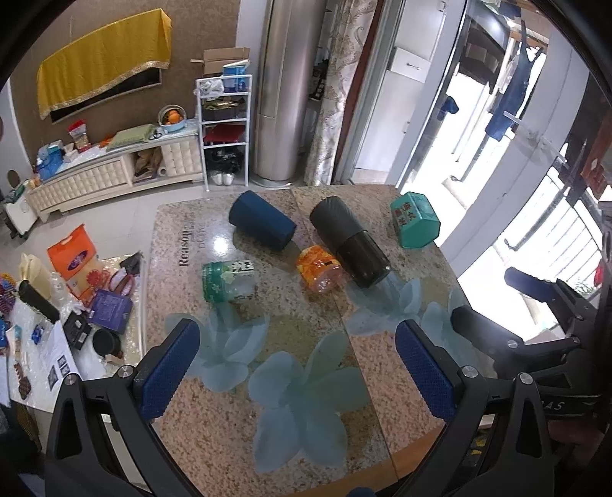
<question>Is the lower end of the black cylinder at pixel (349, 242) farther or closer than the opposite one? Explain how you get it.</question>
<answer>Ends: lower (377, 282); upper (320, 202)
Axis, upper to lower (right, down, forward): (0.51, 0.79, -0.33)
Result: Closer.</answer>
